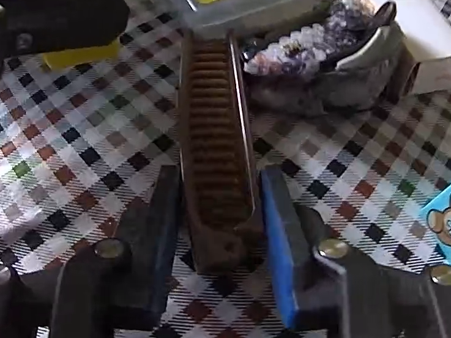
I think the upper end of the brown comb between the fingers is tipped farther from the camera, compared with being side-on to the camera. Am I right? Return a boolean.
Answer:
true
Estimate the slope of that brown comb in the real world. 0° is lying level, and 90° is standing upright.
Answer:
3°
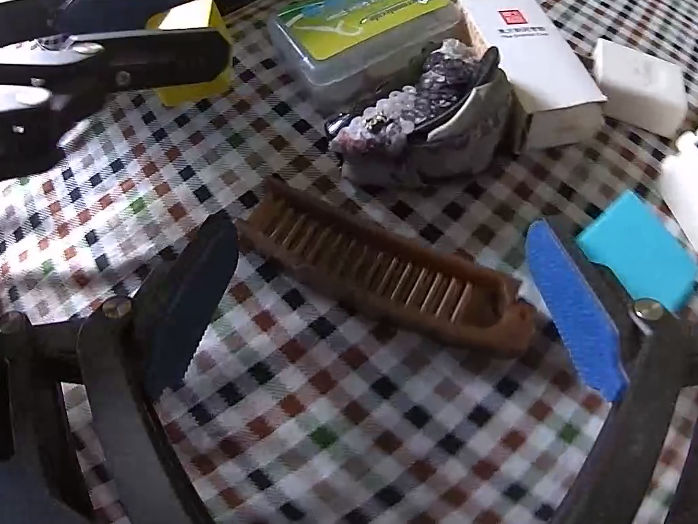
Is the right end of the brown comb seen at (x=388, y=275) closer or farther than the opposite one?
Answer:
closer
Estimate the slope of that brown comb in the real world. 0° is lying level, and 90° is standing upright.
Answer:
2°
